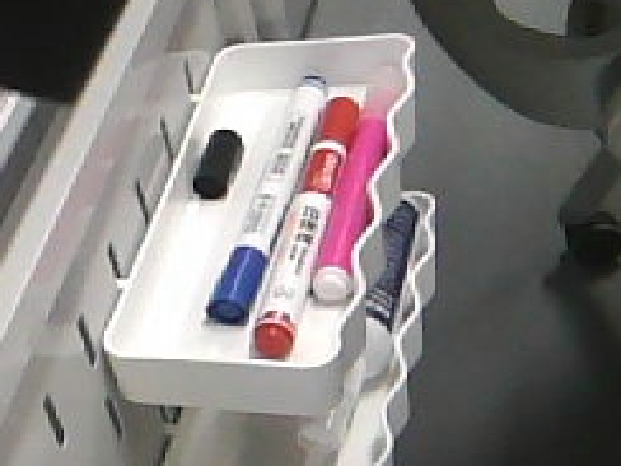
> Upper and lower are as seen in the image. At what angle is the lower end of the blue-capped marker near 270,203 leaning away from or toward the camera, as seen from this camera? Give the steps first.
Ends: lower 223,324; upper 319,76
Axis, upper to lower (right, down, forward): (-0.21, 0.65, -0.73)
Result: 48 degrees toward the camera
